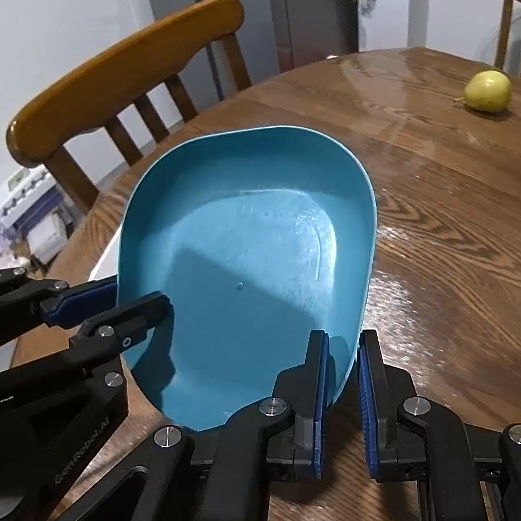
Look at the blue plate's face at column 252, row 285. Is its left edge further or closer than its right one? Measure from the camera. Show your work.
Normal (right, down, forward): [-0.34, -0.33, -0.88]
Result: Further.
